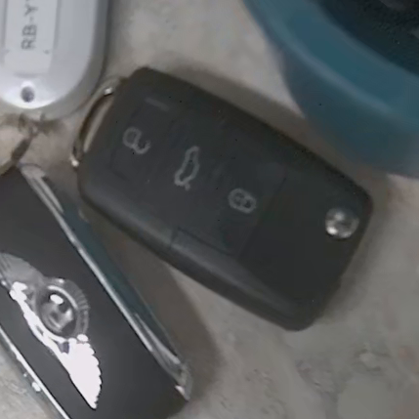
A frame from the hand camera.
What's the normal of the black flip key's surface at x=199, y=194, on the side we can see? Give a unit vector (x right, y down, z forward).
x=-0.17, y=-0.21, z=-0.96
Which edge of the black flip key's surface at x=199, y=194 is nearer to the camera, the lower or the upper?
Lower.
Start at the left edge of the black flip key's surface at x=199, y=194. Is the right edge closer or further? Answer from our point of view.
Closer.
